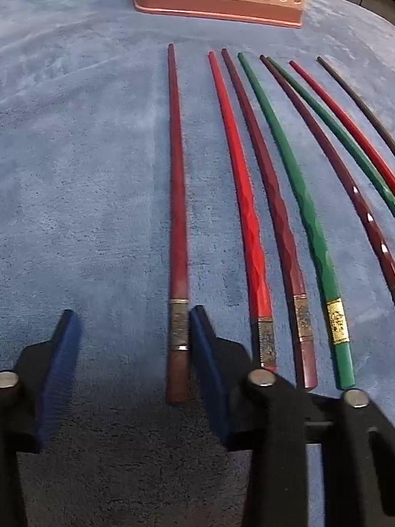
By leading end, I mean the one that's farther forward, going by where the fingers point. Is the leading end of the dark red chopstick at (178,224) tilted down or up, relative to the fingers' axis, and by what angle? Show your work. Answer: Ends: upper (170,44); lower (176,404)
Axis, lower to upper (right, down, forward): (-0.03, -0.91, 0.42)
Fingers: (-0.20, -0.36, 0.91)
Result: 44° up
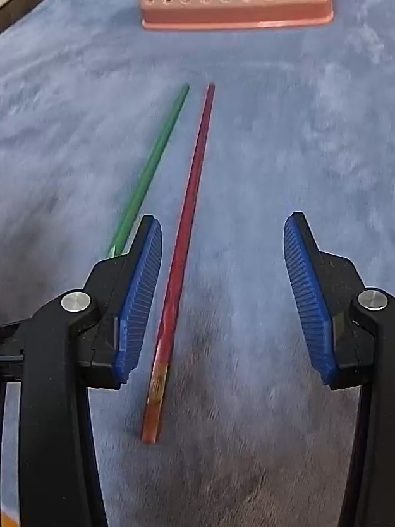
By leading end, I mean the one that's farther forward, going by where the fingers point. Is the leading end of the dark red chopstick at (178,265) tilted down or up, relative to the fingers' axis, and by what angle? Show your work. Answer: Ends: upper (212,83); lower (148,443)
Axis, lower to upper (right, down, forward): (0.14, -0.90, 0.41)
Fingers: (0.06, -0.56, 0.83)
Result: 31° up
